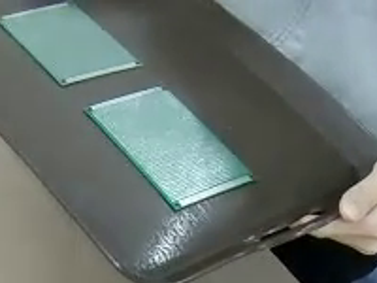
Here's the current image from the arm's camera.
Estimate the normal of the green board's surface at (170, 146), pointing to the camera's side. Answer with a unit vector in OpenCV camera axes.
[0.23, -0.72, -0.66]
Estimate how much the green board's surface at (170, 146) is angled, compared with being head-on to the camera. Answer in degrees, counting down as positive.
-47
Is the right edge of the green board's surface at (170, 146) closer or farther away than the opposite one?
farther away
